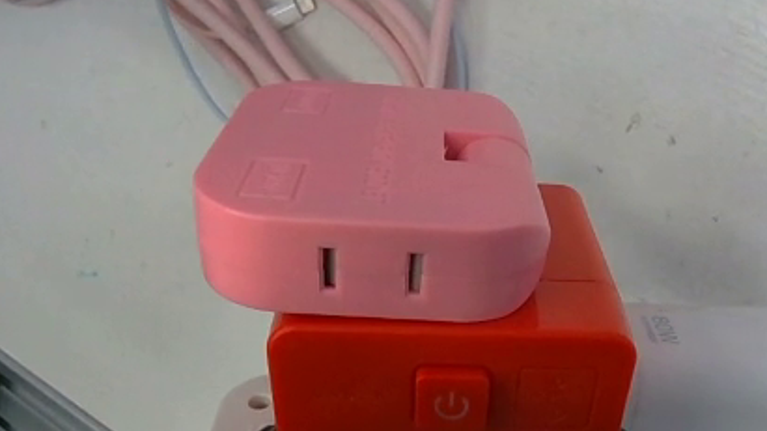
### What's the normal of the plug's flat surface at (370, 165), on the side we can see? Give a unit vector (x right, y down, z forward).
x=0.03, y=-0.86, z=-0.50

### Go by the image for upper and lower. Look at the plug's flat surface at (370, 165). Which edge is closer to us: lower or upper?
The lower edge

